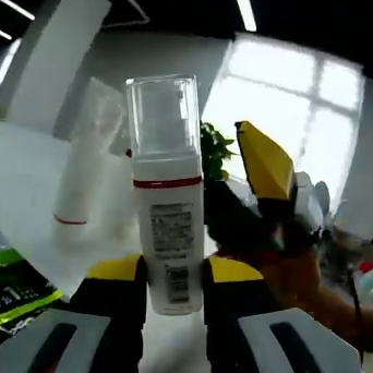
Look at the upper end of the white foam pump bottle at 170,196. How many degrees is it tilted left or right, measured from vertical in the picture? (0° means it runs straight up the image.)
3 deg left
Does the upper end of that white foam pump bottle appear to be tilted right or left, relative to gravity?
left
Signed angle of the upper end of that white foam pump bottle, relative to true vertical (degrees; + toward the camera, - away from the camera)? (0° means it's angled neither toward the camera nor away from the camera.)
10
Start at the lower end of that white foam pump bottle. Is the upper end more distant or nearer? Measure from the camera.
nearer
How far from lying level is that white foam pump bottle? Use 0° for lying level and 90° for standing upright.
63 deg
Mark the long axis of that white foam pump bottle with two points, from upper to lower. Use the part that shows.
164,76 and 176,315
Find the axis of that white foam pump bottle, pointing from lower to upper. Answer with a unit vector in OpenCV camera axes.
x=-0.04, y=-0.98, z=-0.21
